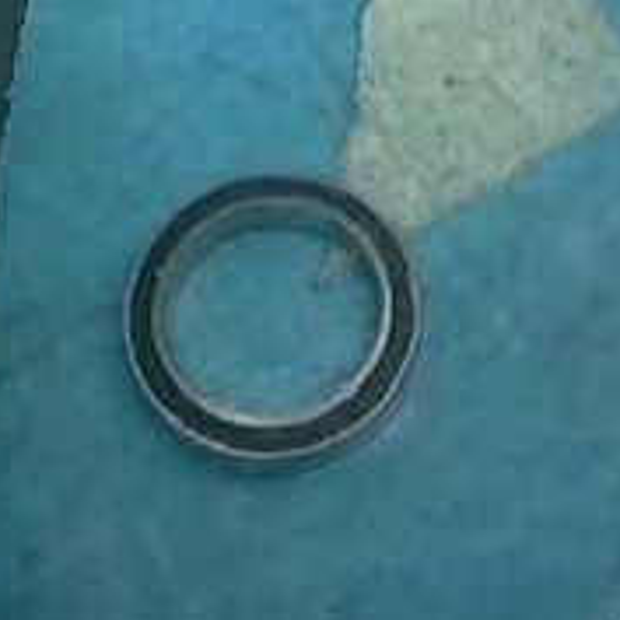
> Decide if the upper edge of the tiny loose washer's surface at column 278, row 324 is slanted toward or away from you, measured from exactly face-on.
Away from me
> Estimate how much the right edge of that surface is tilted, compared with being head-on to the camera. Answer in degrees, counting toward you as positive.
6
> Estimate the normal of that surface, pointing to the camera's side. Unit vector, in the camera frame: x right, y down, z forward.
x=-0.07, y=-0.40, z=-0.91
